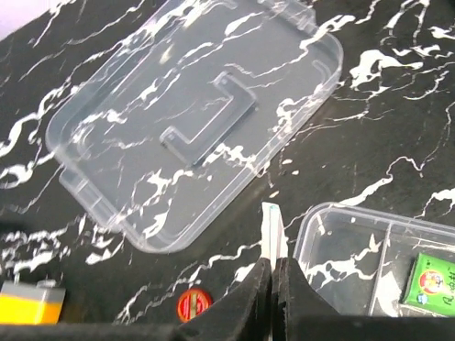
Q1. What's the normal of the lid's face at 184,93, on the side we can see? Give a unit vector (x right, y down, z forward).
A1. (-0.34, -0.36, -0.87)

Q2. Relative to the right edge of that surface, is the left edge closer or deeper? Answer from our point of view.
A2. deeper

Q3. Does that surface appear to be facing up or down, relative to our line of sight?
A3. up

